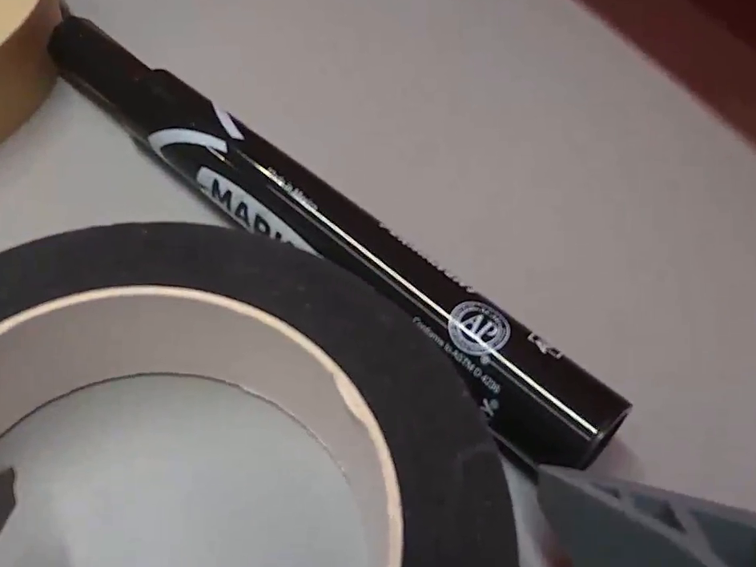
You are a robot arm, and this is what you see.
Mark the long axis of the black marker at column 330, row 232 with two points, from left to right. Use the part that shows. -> column 51, row 33 and column 612, row 436
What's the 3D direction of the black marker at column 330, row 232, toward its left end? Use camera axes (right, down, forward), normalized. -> x=-0.74, y=-0.55, z=0.39
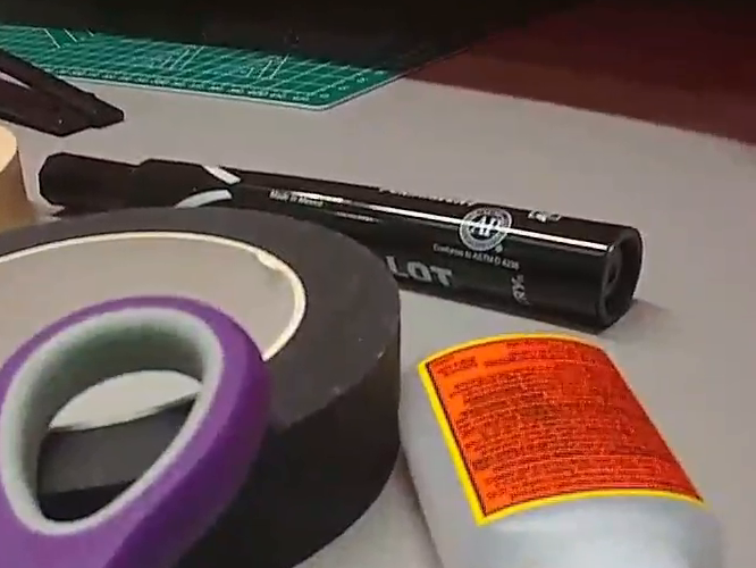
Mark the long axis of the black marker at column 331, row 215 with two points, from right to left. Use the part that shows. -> column 636, row 290 and column 42, row 153
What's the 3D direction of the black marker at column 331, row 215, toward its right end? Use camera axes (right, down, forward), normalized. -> x=0.83, y=0.24, z=-0.50
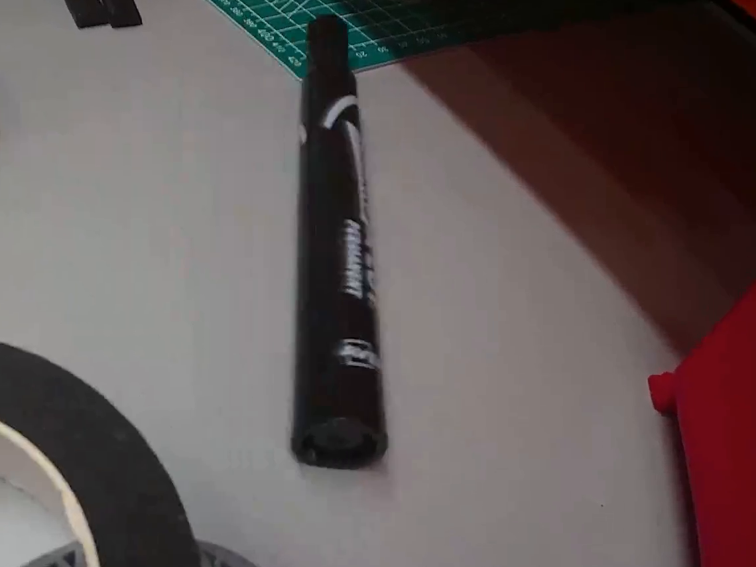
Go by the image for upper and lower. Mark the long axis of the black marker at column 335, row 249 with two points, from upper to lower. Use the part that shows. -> column 327, row 15 and column 337, row 466
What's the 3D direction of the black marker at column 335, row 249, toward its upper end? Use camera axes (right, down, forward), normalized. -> x=-0.06, y=-0.71, z=0.70
